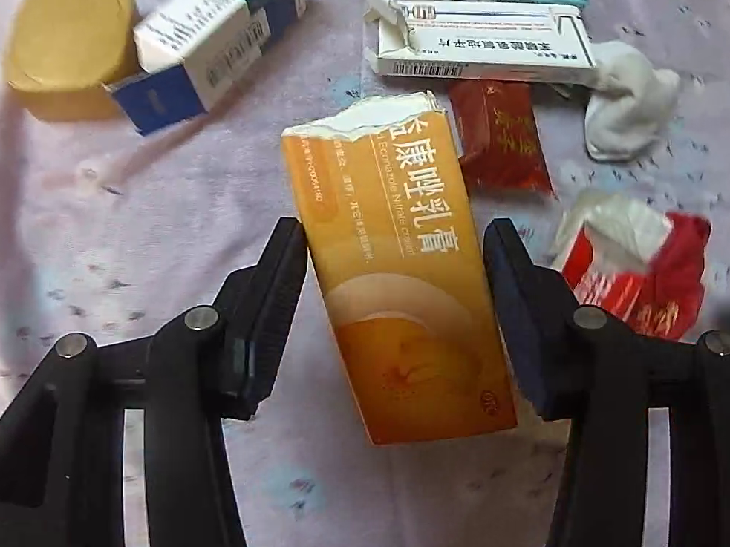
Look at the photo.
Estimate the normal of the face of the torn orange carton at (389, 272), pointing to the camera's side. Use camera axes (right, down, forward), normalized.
(-0.20, 0.20, -0.96)
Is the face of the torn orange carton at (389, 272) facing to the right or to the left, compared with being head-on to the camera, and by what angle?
left by 9 degrees
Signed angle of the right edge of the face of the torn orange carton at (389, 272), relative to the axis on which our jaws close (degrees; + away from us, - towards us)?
-8
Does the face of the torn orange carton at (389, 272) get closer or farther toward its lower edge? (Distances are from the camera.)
farther
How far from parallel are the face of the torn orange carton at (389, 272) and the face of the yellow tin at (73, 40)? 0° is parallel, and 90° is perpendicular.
29 degrees
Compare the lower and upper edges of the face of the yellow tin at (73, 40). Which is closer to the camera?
lower
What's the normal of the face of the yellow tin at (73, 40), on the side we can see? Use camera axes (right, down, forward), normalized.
(0.19, -0.11, -0.98)
